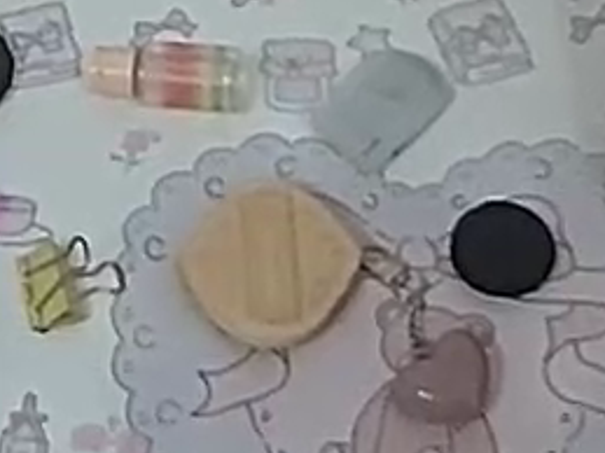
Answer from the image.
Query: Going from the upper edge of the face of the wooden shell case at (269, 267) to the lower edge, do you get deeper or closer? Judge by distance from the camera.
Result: Closer.
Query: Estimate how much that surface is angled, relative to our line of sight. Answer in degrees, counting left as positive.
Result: -1
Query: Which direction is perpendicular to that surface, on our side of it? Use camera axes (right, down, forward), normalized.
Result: x=0.03, y=-0.46, z=-0.89
